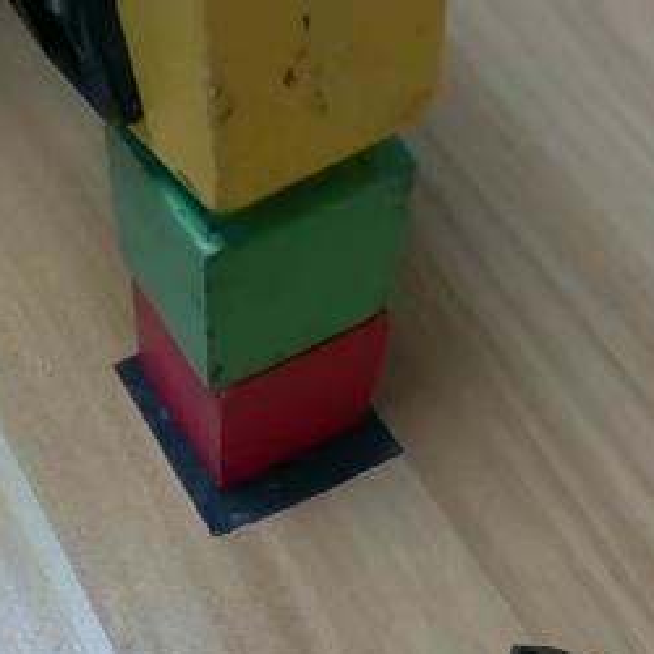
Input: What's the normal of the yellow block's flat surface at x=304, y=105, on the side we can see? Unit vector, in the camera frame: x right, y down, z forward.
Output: x=0.60, y=0.52, z=-0.61
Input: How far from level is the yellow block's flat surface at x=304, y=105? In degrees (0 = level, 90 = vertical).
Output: 78 degrees
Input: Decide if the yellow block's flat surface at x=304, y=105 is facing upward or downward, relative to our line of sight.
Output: downward
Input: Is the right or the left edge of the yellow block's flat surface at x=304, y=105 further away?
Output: the right edge
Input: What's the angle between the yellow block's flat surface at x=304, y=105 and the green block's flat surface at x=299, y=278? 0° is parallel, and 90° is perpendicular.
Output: 11 degrees
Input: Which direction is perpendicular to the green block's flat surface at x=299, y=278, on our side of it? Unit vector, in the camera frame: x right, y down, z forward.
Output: x=0.52, y=0.67, z=-0.53
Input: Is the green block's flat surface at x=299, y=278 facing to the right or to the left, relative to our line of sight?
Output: to the right
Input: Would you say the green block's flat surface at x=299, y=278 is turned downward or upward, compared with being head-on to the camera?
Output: downward
